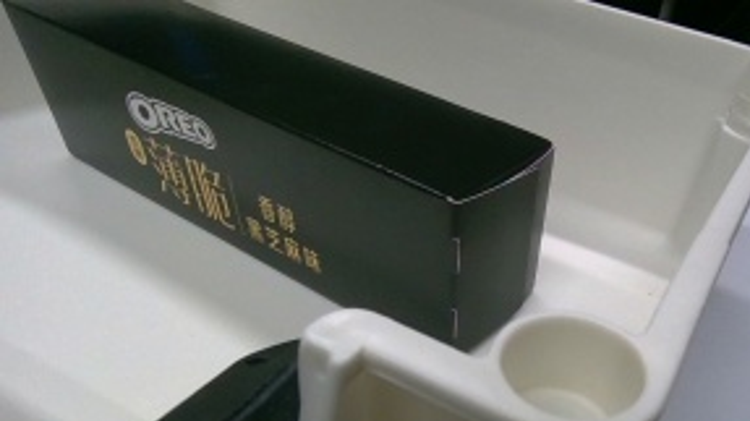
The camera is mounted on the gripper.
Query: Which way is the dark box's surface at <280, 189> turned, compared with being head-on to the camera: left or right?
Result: left
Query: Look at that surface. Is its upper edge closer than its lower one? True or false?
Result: true
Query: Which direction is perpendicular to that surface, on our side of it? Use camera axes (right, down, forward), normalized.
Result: x=-0.69, y=0.40, z=-0.61
